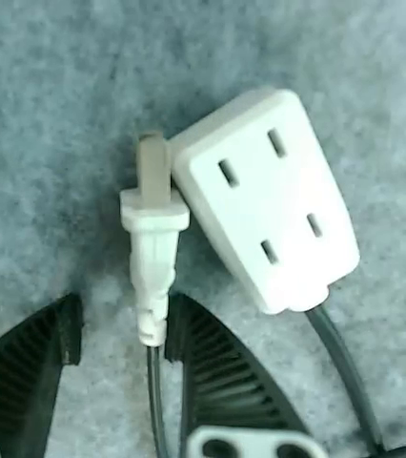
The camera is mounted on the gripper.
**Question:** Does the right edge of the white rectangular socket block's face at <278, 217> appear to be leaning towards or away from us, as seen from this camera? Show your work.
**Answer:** Normal (right, down, forward): (0.28, 0.27, -0.92)
Result: away

